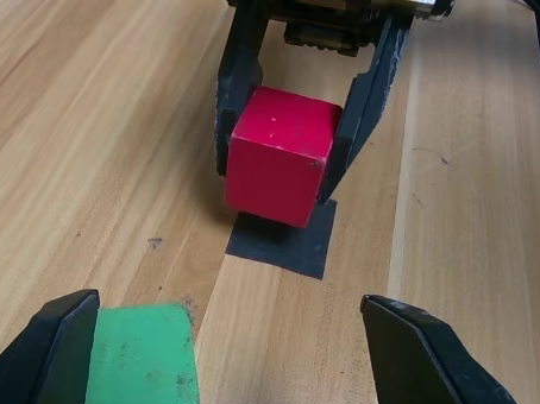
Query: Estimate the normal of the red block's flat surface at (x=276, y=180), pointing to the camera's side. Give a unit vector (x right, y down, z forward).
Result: [-0.25, 0.67, -0.70]
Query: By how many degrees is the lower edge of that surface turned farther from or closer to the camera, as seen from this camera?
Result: Farther by 41°
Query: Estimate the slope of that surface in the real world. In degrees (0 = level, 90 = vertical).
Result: 88°
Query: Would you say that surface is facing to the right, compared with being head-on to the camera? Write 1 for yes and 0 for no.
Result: 0
